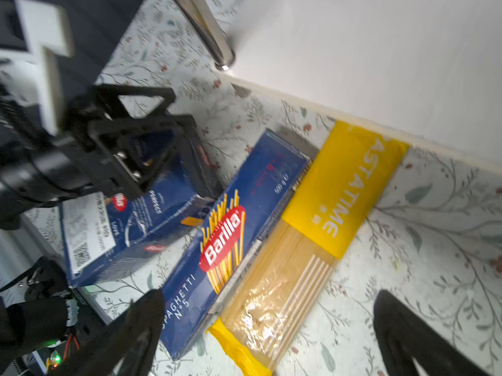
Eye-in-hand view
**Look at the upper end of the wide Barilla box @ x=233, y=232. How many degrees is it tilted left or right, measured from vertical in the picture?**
33 deg right

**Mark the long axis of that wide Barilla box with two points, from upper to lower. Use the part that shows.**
x=290, y=144 and x=158, y=348

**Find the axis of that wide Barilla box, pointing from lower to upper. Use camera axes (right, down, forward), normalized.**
[0.57, -0.82, -0.04]

